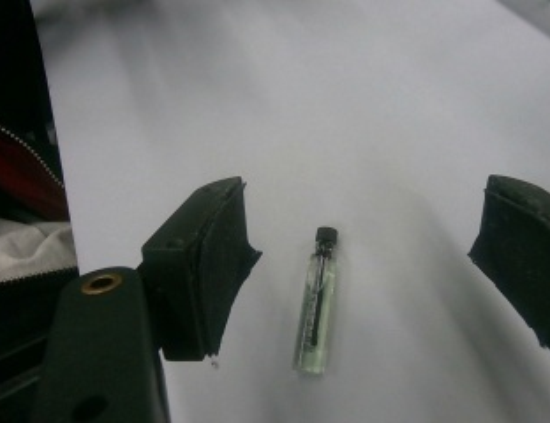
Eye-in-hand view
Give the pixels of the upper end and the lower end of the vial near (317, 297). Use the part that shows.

(326, 227) and (307, 374)

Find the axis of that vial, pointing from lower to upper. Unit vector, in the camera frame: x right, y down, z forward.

x=0.17, y=-0.94, z=0.29

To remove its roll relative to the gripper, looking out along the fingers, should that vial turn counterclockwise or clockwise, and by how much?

Turn it 8° counterclockwise

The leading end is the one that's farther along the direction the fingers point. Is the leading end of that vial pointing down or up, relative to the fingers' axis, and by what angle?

54° up

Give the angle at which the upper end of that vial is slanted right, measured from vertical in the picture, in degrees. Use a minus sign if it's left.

8

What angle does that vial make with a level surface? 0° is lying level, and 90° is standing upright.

3°

